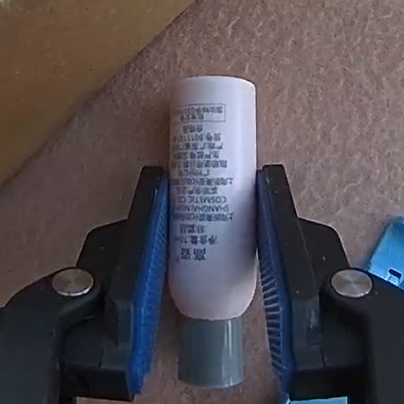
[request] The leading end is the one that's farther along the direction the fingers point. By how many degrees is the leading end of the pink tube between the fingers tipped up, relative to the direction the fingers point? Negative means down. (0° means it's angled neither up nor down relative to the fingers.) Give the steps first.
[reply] Ends: upper 216,75; lower 210,388
Axis, lower to upper (right, down, forward): [0.02, -1.00, -0.07]
Fingers: [0.01, -0.53, 0.85]
Result: 62
